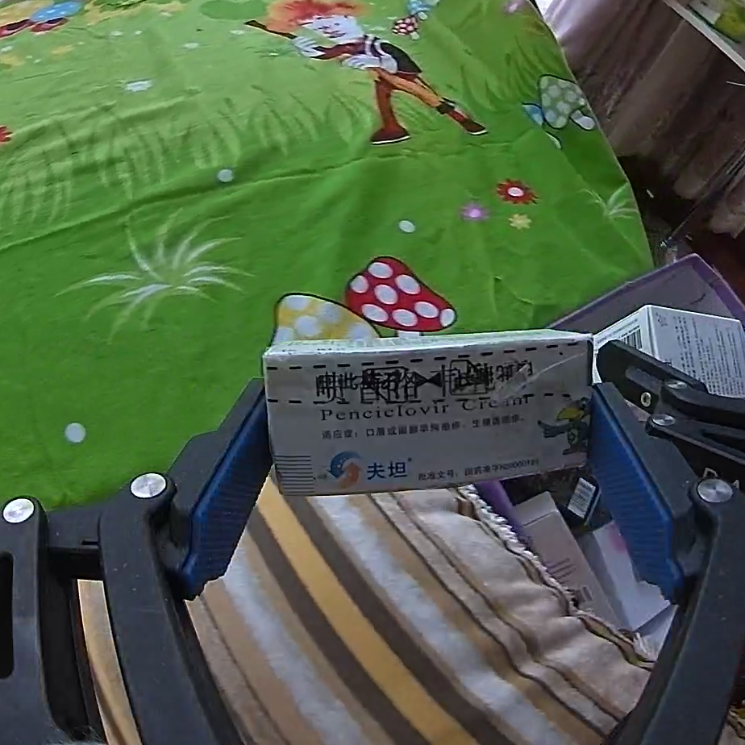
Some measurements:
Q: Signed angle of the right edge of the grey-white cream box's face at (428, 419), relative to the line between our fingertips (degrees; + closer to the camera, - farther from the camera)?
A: -7
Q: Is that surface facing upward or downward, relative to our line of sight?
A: Downward.
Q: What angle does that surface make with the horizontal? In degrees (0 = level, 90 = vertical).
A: 38 degrees.
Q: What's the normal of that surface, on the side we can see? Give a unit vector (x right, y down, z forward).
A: [0.02, 0.18, -0.98]
